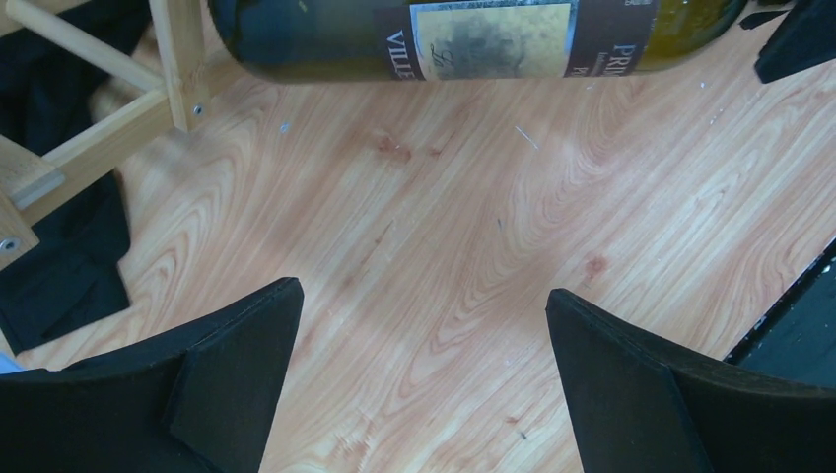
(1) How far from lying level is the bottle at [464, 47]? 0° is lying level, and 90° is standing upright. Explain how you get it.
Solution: Ends: right [734, 45]; left [217, 51]
Axis, left to right (right, down, forward): (0.99, 0.04, -0.13)
Up: (-0.09, 0.09, -0.99)
Result: 3 deg
